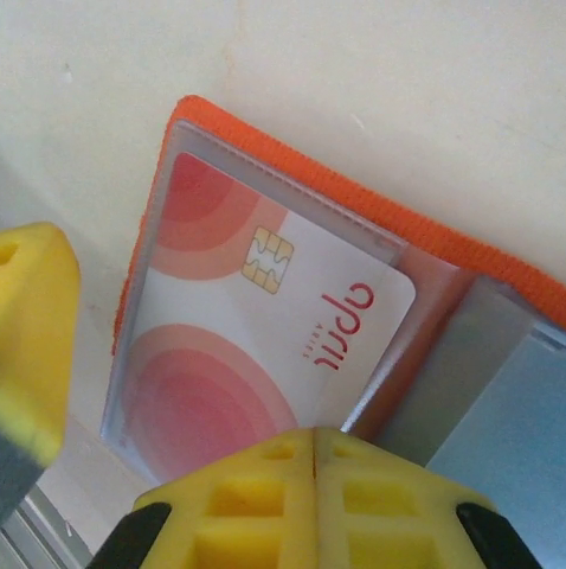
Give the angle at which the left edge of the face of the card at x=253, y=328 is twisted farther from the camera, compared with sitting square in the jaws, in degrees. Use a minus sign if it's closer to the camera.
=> 28
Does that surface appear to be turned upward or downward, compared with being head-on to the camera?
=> downward
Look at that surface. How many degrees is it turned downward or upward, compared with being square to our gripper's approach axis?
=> upward by 11°
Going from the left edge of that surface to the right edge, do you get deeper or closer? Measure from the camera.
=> closer
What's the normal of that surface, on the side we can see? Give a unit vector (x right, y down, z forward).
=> [-0.52, 0.24, -0.82]
